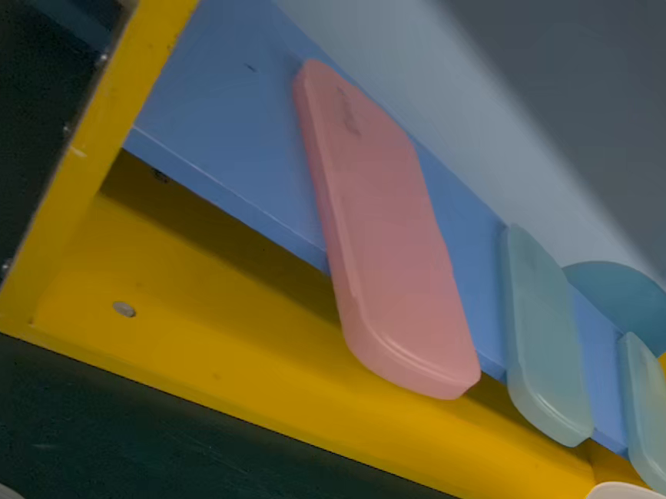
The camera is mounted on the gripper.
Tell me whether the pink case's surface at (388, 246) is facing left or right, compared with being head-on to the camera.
Right
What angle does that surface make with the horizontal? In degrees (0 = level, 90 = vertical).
4 deg
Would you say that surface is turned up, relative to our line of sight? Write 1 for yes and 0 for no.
1
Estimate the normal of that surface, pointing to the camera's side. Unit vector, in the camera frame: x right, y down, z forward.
x=0.54, y=-0.63, z=-0.56
